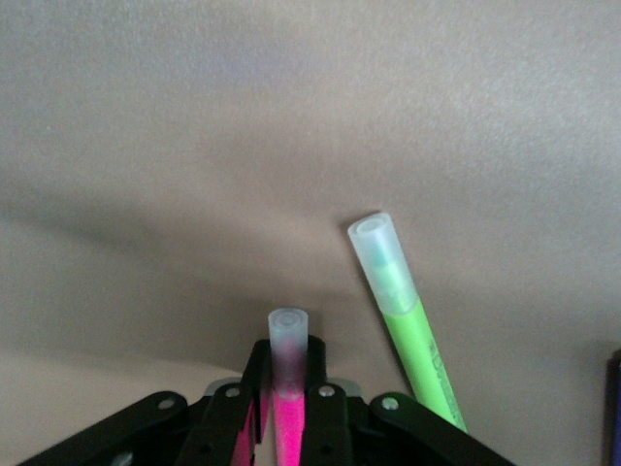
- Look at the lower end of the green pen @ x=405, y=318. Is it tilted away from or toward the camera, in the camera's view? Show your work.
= Ends: lower x=452, y=437; upper x=365, y=217
Axis, upper to lower (right, down, forward): [0.40, 0.86, 0.31]
Result: away
